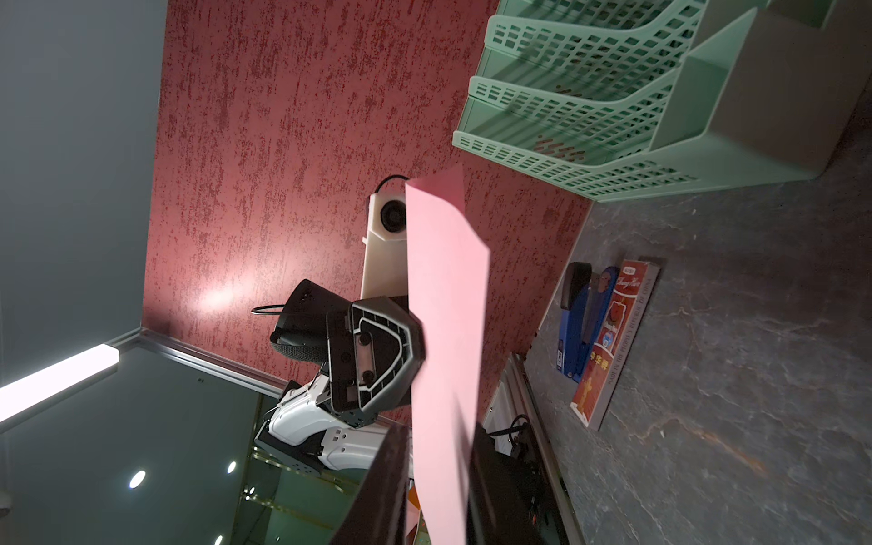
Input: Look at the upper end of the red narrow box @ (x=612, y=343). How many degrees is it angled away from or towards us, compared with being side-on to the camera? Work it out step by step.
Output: Ends: upper (x=643, y=260); lower (x=582, y=425)
Axis, lower to upper (right, down, forward): x=0.32, y=-0.94, z=-0.10
Result: 6° towards us
